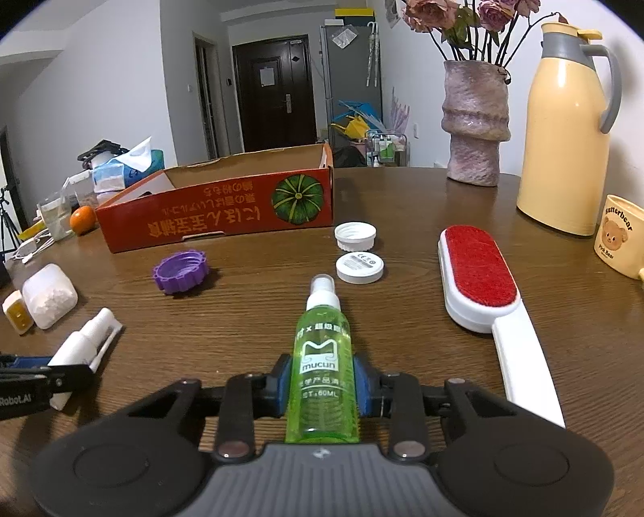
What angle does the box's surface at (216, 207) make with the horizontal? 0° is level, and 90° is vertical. 87°
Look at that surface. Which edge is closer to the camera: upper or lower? upper
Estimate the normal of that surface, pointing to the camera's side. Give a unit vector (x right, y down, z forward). x=0.02, y=0.52, z=-0.85
